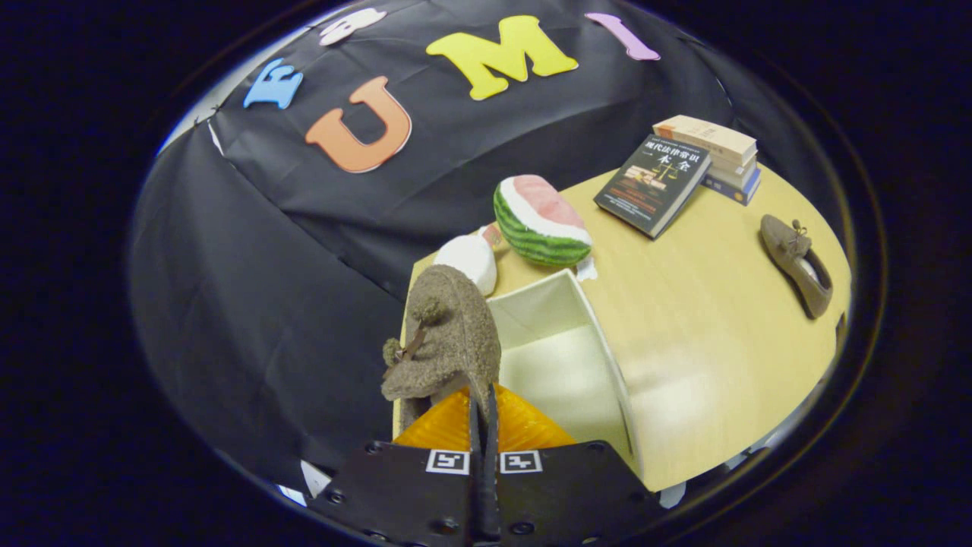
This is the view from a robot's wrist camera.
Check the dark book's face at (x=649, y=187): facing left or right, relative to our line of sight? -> Left.
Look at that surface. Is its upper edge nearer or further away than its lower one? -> Further away.
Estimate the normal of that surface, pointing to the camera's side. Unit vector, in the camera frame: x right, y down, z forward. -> x=-0.75, y=-0.31, z=-0.58
